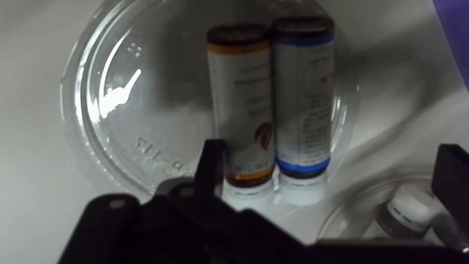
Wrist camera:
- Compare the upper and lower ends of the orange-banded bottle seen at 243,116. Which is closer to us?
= the upper end
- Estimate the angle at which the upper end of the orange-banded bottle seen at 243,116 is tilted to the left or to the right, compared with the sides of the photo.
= 6 degrees to the left
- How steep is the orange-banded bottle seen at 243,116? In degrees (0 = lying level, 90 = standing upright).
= 1 degree
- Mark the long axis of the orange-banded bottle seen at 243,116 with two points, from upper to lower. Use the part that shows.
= 234,24 and 253,208
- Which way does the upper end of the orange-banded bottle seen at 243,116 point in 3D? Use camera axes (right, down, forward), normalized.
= x=-0.10, y=-0.89, z=-0.44
